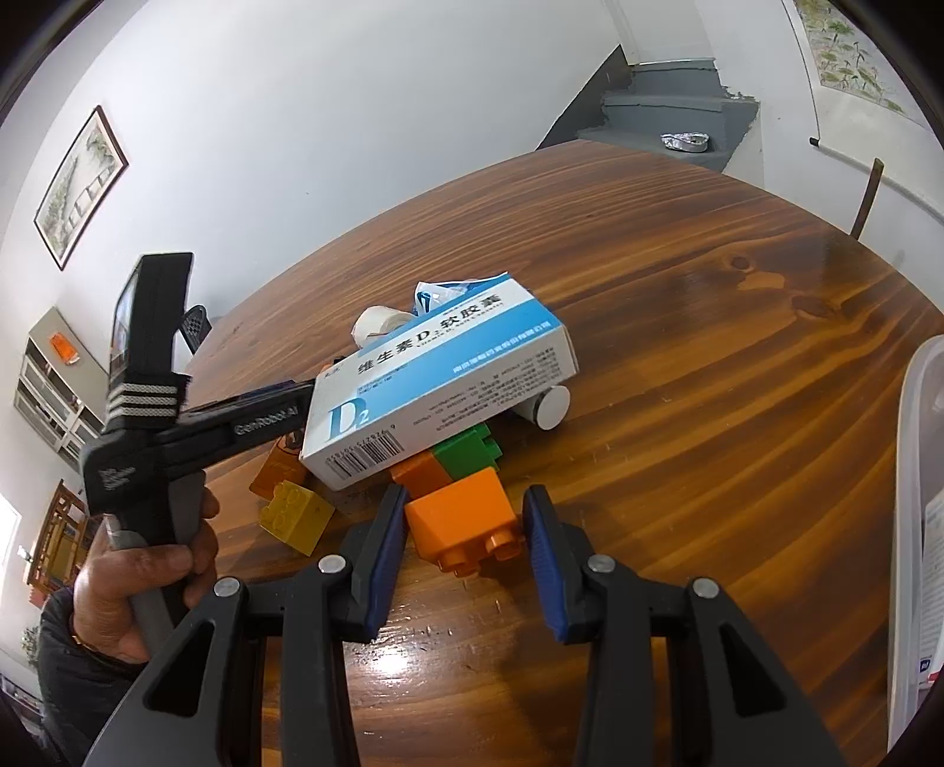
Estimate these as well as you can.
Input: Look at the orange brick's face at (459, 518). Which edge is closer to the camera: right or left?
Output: Right.
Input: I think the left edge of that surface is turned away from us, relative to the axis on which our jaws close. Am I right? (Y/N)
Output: Y
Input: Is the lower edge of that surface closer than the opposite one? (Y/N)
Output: Y
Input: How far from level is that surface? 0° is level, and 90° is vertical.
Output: 13°.
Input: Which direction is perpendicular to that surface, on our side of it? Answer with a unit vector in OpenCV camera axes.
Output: [-0.21, -0.58, -0.78]
